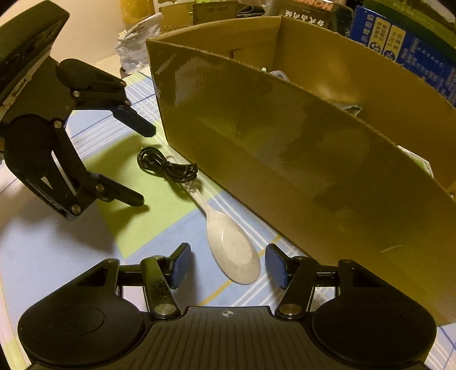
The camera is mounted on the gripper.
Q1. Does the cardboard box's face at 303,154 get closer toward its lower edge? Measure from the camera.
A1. no

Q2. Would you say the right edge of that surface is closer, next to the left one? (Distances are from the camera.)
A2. yes

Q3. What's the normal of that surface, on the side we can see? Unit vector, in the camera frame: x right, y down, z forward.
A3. x=-0.67, y=0.57, z=-0.47

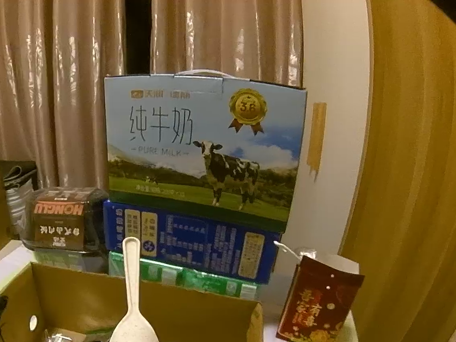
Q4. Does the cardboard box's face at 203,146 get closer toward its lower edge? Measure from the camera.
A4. no

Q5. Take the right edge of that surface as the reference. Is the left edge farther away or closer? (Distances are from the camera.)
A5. farther away

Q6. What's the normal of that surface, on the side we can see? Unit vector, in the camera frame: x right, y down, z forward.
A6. x=-0.16, y=0.23, z=-0.96

